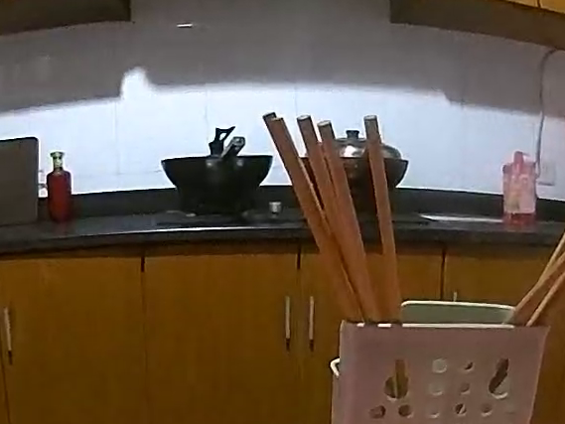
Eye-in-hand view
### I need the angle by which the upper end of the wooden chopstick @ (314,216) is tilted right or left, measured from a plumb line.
left by 23°

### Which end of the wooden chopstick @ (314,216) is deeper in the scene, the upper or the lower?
lower

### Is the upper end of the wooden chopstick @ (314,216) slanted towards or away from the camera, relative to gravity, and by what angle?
towards by 11°

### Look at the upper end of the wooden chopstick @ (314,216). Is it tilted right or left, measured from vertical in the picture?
left

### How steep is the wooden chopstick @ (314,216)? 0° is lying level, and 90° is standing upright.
65°

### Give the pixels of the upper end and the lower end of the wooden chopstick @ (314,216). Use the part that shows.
(270,112) and (355,322)

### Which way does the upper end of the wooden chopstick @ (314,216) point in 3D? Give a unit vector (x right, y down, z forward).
(-0.37, -0.91, -0.18)

